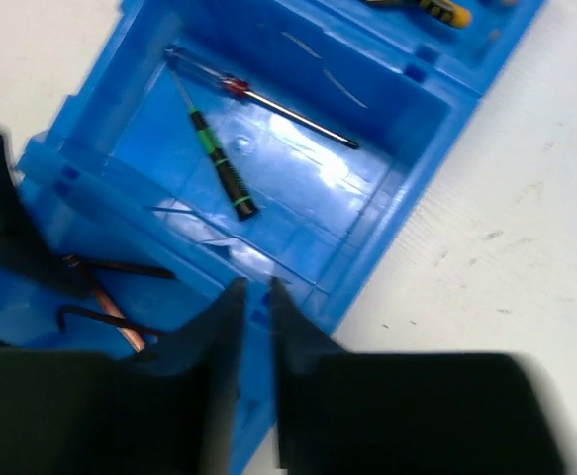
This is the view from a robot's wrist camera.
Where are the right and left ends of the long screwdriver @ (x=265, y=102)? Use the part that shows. (x=358, y=147) and (x=164, y=52)
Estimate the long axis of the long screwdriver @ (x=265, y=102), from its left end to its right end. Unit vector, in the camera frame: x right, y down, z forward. [0.89, 0.46, -0.04]
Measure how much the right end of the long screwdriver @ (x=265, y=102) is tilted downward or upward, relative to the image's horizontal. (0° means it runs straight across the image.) 26° downward
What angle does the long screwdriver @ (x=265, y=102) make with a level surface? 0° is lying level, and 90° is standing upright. 0°
